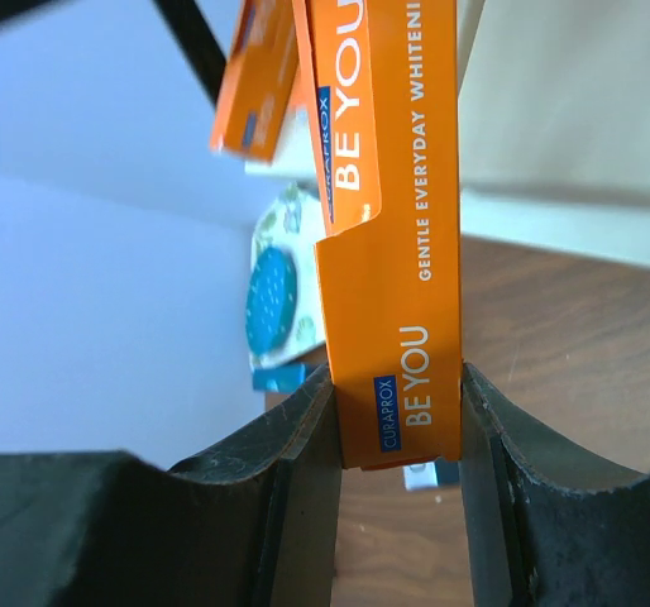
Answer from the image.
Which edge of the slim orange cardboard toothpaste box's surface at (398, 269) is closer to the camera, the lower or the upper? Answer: The upper edge
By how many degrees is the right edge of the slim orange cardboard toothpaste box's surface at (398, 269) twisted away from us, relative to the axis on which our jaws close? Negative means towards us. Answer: 6
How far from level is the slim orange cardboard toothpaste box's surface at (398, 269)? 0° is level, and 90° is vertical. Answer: 64°
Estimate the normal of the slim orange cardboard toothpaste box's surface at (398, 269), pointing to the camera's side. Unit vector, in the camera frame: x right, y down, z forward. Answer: (-0.05, 0.33, -0.94)
